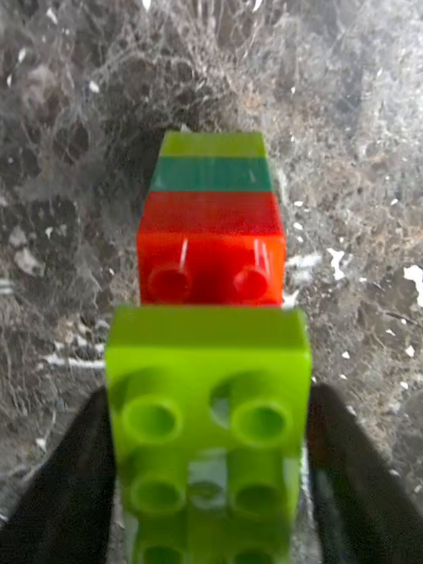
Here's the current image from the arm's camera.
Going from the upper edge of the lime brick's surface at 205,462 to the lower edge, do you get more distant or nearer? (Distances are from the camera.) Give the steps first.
Normal (right, down, forward): x=-0.02, y=0.55, z=-0.84
Result: More distant.
